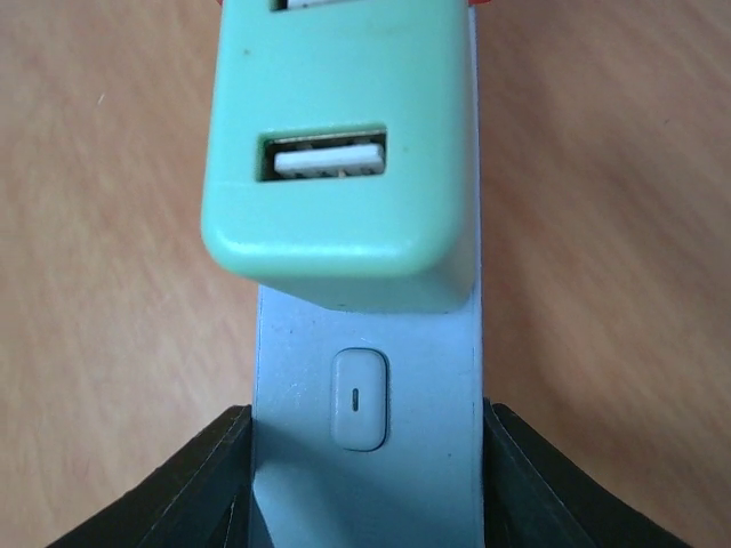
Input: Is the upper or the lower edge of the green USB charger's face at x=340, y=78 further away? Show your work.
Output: Normal (right, down, forward): x=-0.18, y=-0.17, z=-0.97
Result: The upper edge
